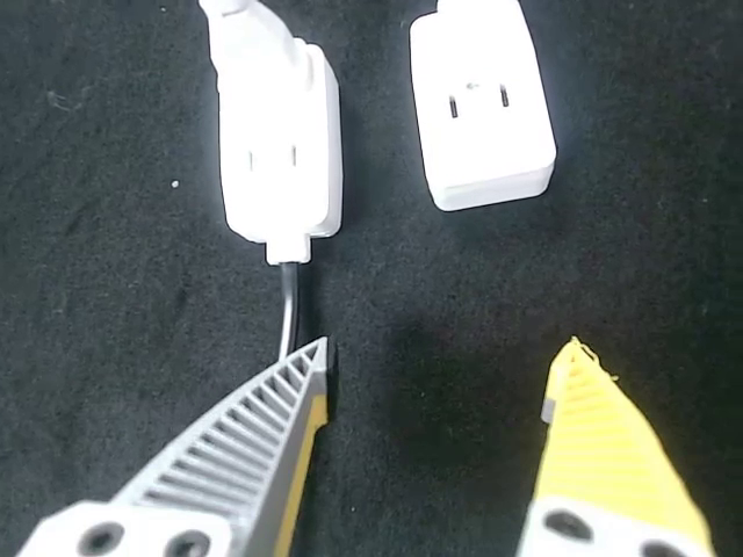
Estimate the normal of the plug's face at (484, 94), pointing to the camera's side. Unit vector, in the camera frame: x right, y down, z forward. (-0.19, -0.20, -0.96)
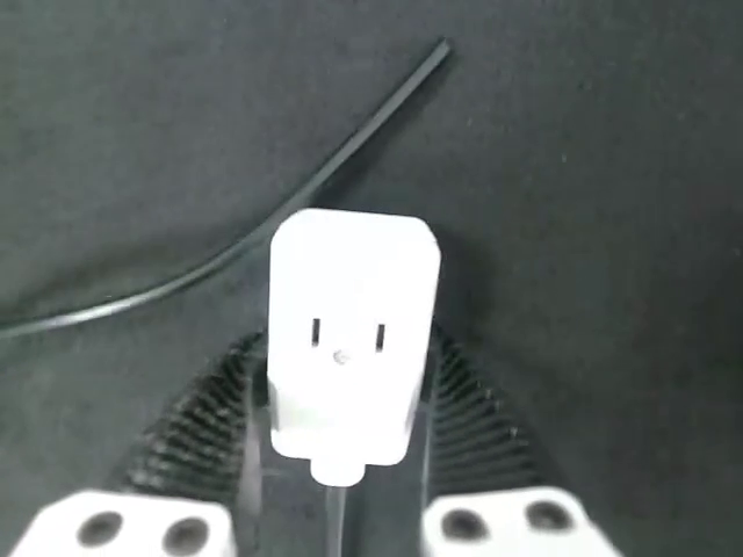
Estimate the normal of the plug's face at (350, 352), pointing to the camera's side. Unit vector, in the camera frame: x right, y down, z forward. (-0.04, 0.35, -0.94)
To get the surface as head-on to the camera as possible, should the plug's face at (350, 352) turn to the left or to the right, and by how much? Turn it to the right by 5°.
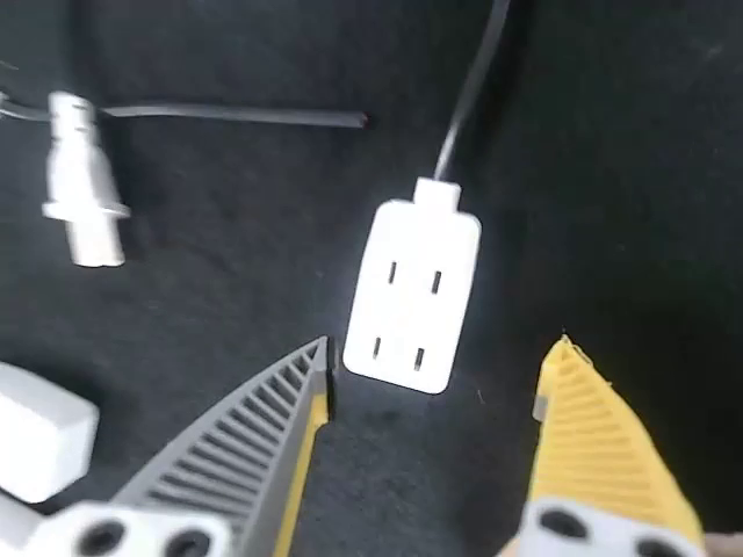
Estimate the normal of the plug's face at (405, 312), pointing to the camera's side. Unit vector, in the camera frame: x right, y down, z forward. (-0.18, 0.10, -0.98)
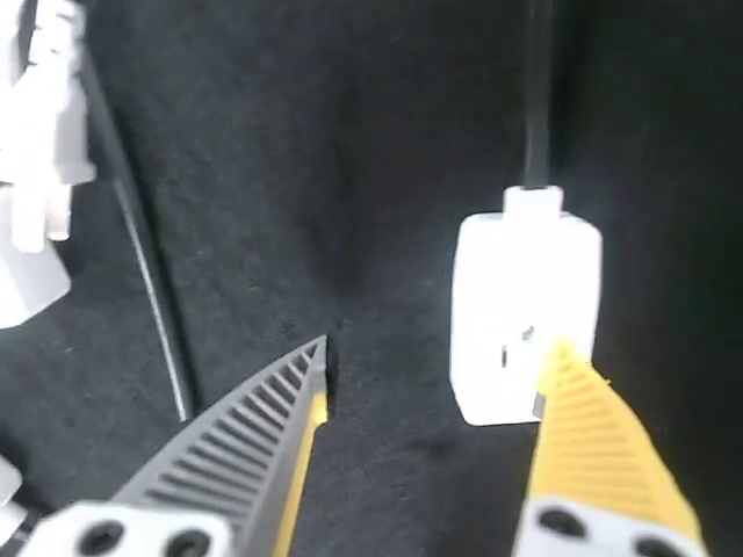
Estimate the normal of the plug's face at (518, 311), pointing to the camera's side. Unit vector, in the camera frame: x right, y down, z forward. (-0.04, 0.25, -0.97)
